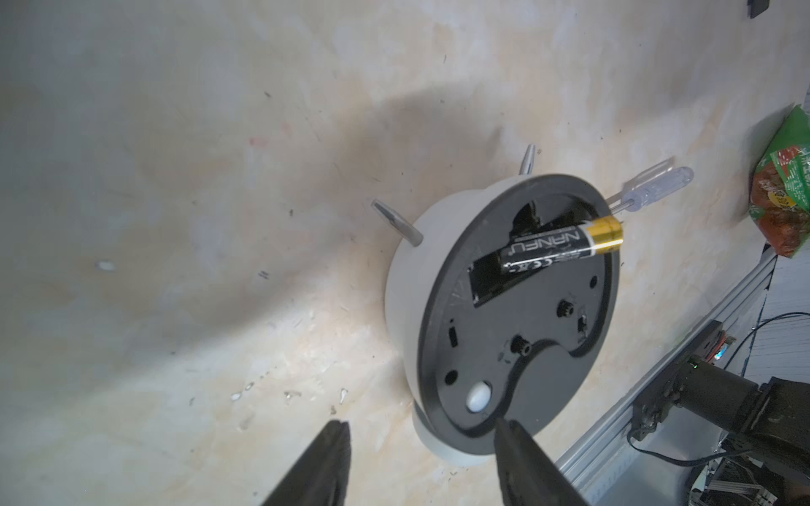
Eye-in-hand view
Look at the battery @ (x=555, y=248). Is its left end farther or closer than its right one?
Closer

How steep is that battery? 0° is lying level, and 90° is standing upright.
10 degrees

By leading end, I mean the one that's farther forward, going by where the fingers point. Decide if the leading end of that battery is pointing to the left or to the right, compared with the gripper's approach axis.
Right

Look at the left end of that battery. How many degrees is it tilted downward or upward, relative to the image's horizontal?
14 degrees down

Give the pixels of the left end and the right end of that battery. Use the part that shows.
(x=498, y=262) and (x=622, y=230)

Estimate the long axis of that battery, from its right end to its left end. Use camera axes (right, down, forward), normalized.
(-0.95, 0.20, -0.23)

